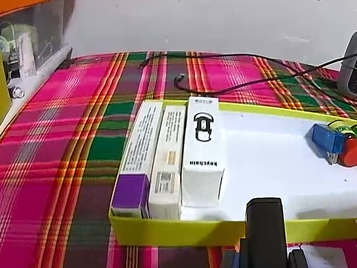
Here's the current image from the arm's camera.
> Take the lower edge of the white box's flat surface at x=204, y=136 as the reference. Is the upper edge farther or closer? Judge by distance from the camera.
Farther.
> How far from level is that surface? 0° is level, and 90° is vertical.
1°.
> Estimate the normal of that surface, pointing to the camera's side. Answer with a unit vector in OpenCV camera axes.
x=0.02, y=-0.81, z=-0.58
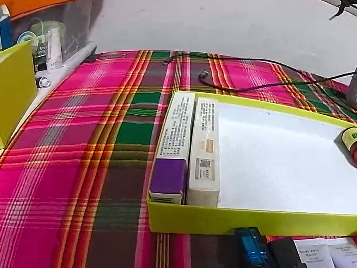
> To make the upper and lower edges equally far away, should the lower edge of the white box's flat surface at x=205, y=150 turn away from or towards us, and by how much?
Turn it 50° away from us.
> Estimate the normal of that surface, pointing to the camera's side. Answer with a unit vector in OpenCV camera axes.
x=0.06, y=-0.80, z=-0.60
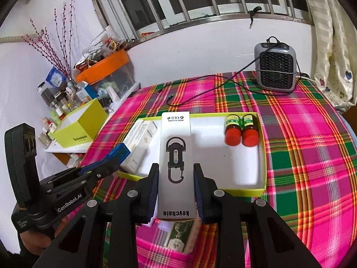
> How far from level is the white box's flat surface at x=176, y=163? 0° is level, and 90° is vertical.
19°.
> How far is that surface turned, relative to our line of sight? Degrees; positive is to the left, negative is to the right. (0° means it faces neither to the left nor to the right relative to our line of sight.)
4
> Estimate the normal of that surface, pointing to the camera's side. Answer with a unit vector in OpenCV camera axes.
x=-0.06, y=-0.55, z=-0.83
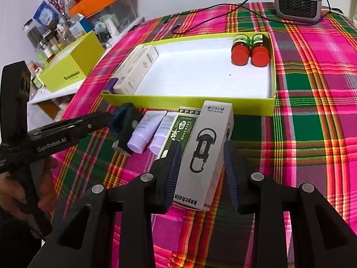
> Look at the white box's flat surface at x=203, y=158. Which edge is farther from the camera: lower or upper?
Upper.
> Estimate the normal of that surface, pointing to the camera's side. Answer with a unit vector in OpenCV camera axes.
x=-0.33, y=-0.47, z=-0.82
